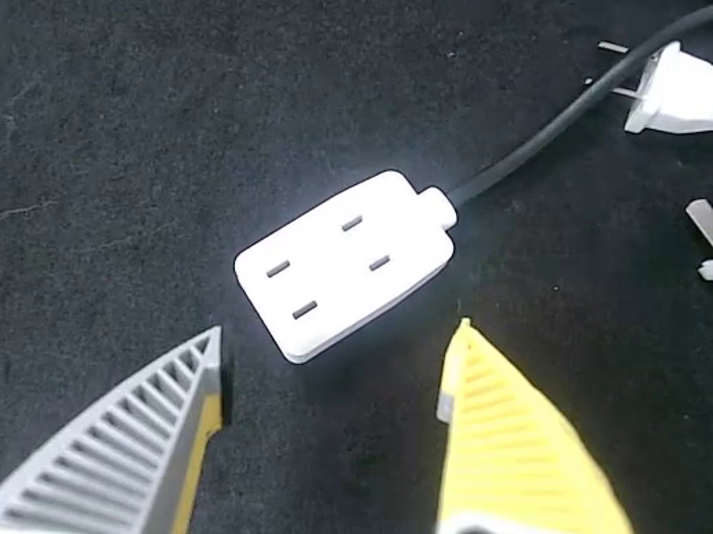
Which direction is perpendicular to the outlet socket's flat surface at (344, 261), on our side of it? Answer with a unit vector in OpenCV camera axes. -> (0.06, -0.21, -0.98)
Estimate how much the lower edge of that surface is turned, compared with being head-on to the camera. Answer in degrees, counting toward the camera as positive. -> 13
